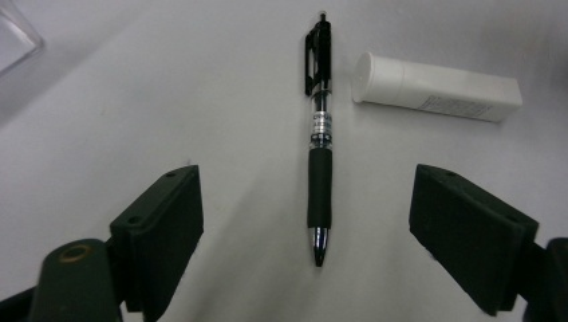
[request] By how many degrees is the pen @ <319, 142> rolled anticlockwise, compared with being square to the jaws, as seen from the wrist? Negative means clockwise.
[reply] -4
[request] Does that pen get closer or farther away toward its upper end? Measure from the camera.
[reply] farther away
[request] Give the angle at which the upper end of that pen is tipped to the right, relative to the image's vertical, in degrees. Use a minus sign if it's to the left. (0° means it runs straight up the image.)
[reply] 0
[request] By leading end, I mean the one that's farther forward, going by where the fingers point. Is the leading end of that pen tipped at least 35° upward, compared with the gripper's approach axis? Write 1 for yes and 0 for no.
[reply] 1
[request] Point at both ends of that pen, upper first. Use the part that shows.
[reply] <318, 13> and <320, 266>
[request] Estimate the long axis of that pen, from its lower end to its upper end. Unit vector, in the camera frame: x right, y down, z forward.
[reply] x=0.05, y=-0.91, z=0.42
